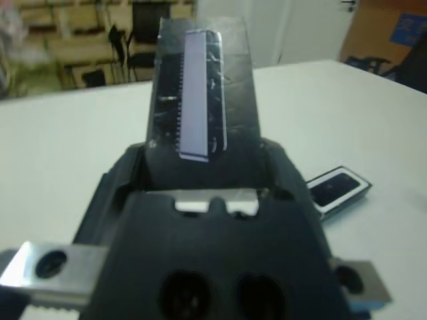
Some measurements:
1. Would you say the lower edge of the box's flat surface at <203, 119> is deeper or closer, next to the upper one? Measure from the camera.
closer
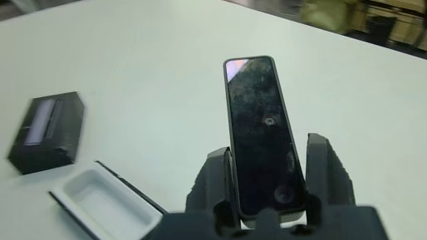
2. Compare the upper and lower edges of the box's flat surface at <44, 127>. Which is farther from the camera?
upper
